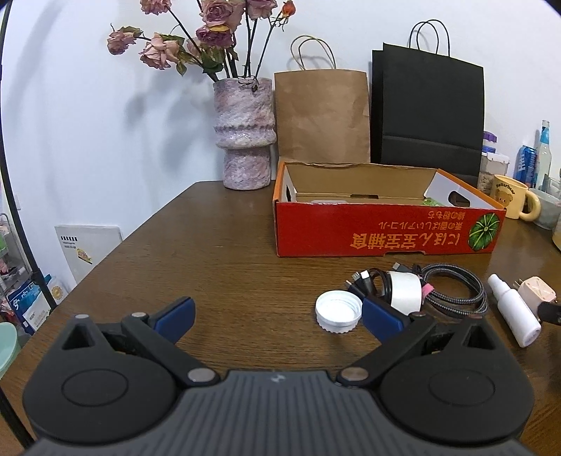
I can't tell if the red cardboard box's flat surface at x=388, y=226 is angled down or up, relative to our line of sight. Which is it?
Down.
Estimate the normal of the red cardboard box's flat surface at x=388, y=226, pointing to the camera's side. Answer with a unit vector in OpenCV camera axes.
x=-0.04, y=0.48, z=-0.88
